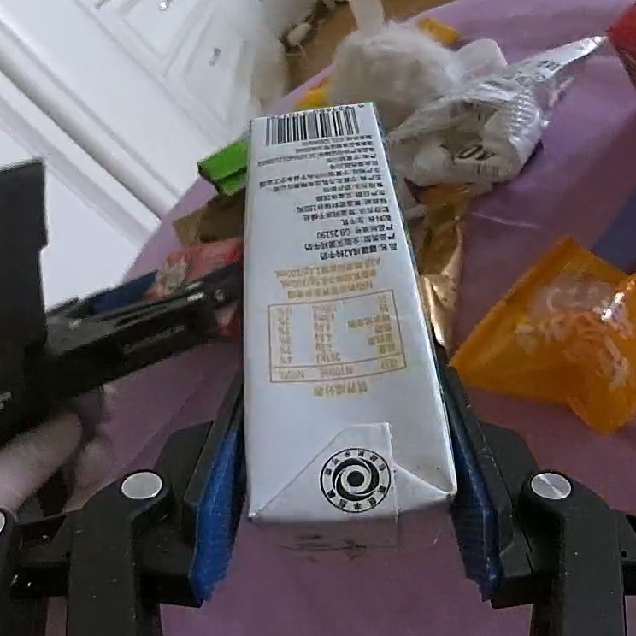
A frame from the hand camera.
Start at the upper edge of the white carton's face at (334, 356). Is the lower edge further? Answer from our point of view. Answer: nope
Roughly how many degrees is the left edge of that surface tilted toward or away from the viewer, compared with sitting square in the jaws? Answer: 5 degrees away
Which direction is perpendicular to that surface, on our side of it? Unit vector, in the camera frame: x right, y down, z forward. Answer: [-0.11, -0.49, -0.87]
